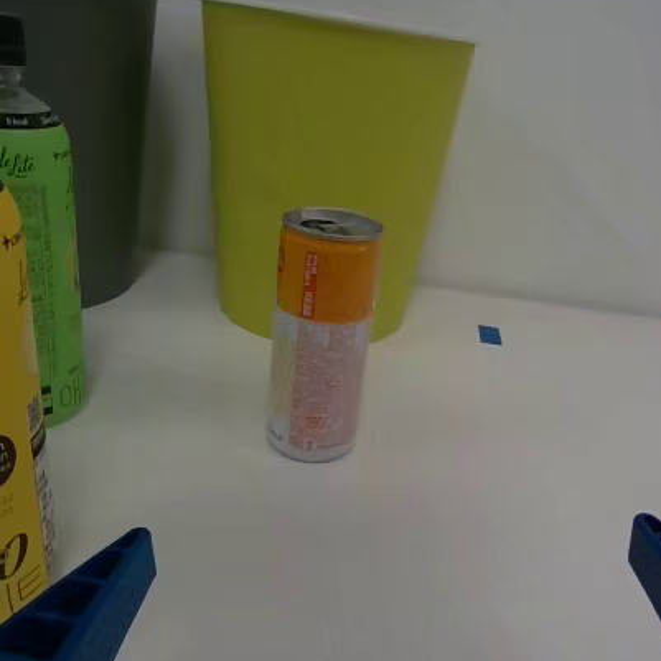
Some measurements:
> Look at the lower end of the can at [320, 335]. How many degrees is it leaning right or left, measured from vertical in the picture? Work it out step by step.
Ends: lower [311, 461]; upper [329, 208]
Result: left by 4 degrees
